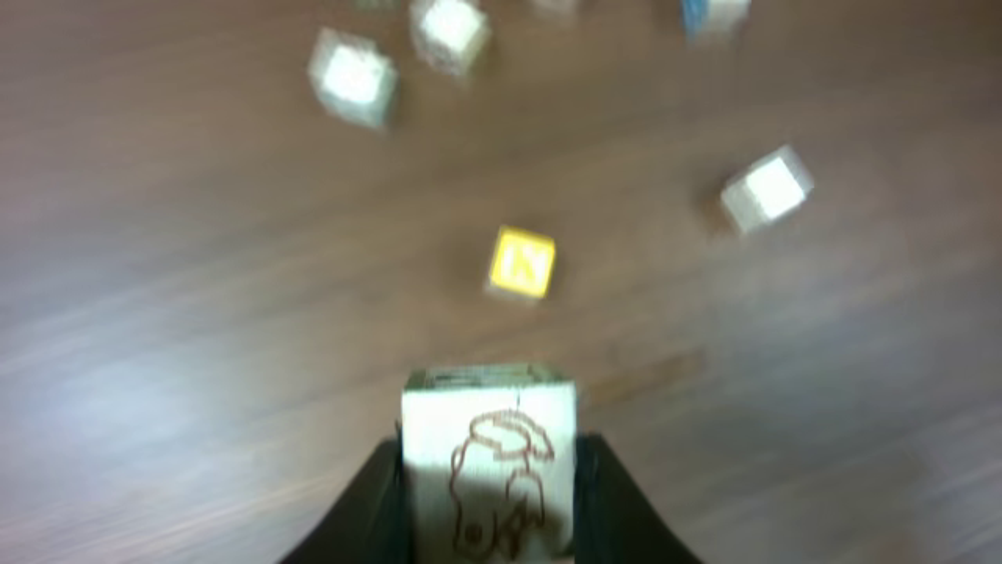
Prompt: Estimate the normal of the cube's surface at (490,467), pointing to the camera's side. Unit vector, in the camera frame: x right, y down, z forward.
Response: (0.11, 0.01, -0.99)

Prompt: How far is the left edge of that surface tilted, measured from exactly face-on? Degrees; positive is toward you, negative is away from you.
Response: 6

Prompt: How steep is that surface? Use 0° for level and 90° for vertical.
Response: 11°.

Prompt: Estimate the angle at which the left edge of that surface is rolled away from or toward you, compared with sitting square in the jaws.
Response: Toward by 7°.

